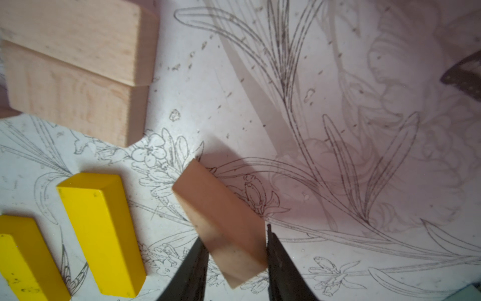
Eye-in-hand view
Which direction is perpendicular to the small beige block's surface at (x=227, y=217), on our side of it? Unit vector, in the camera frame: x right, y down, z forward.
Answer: x=0.67, y=-0.66, z=-0.35
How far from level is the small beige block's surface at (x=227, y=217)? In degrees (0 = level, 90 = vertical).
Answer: 88°.
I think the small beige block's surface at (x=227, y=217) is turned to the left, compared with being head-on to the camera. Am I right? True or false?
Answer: False.
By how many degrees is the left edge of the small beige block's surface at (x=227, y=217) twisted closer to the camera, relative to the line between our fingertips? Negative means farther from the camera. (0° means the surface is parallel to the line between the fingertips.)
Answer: 41
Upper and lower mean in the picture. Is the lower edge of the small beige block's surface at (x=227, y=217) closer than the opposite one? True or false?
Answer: True.
